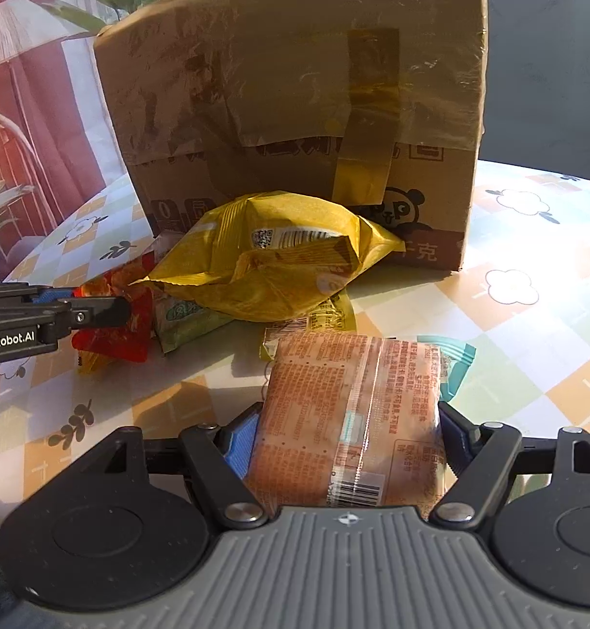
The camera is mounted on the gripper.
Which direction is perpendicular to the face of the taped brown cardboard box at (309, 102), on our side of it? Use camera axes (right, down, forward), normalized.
(-0.35, 0.71, -0.60)
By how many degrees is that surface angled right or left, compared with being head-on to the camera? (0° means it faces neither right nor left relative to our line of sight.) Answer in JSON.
{"direction": "left", "degrees": 21}
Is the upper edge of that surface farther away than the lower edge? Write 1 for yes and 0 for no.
0
